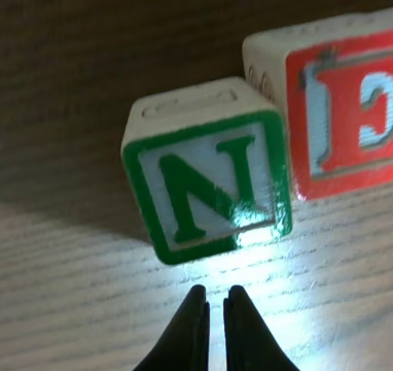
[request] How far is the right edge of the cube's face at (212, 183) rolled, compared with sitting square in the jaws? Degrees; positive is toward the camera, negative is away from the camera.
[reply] -7
